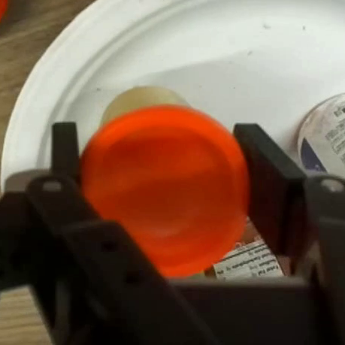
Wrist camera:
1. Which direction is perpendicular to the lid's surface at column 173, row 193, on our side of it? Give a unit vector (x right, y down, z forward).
(0.09, 0.31, -0.95)
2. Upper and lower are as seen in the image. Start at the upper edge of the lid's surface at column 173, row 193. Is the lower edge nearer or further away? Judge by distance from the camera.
Further away
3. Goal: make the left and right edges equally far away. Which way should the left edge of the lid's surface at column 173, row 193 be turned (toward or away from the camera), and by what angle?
Turn it away from the camera by 5°
